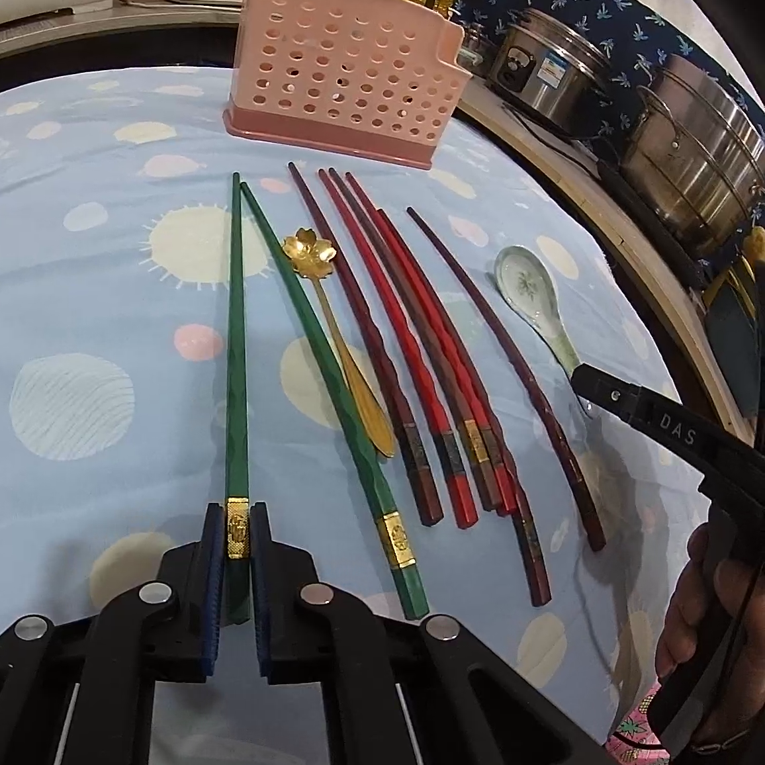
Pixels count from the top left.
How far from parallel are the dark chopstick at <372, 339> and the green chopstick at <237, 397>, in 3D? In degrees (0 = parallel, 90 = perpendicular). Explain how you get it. Ends: upper <290, 163>; lower <433, 524>
Axis, lower to upper (right, down, forward): [-0.31, -0.85, 0.43]
Other ends: upper <235, 173>; lower <238, 623>
Other axis, lower to upper: [-0.19, -0.83, 0.52]
Result: 9°
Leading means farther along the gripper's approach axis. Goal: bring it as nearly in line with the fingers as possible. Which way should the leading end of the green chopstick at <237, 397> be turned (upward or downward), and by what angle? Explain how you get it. Ends: upper <235, 173>; lower <238, 623>
Axis, lower to upper (right, down, forward): [-0.19, -0.83, 0.52]
Fingers: [-0.35, -0.20, 0.91]
Result: turn it 45° down
